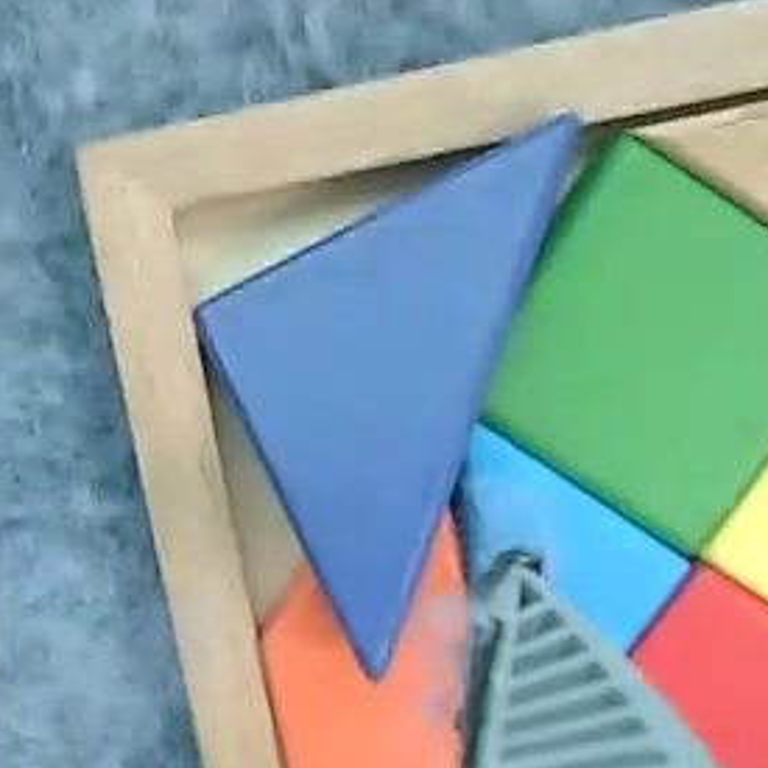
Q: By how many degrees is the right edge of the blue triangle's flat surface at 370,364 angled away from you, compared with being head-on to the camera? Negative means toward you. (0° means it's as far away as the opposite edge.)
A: 7
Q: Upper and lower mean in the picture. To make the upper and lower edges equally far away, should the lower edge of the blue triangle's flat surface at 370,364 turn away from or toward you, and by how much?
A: turn it away from me by 4 degrees
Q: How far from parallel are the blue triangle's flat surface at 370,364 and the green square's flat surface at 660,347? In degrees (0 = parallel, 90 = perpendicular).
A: 8 degrees
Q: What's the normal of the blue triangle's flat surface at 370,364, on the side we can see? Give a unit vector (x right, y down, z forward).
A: [0.14, -0.05, -0.99]
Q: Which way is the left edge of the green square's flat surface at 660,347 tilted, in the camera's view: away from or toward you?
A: toward me
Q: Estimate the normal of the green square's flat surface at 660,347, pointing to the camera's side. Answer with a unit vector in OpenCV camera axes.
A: [0.17, 0.08, -0.98]
